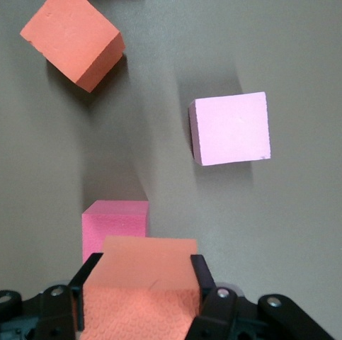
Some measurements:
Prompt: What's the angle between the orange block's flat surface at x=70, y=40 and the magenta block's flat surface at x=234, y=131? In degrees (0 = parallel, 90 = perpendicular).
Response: 1 deg

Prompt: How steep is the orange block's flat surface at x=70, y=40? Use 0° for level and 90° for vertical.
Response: 1 deg

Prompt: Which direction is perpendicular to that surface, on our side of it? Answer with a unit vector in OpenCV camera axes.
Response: x=0.05, y=0.11, z=-0.99

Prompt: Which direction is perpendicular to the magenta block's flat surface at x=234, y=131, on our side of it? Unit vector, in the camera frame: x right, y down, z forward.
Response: x=0.04, y=0.12, z=-0.99

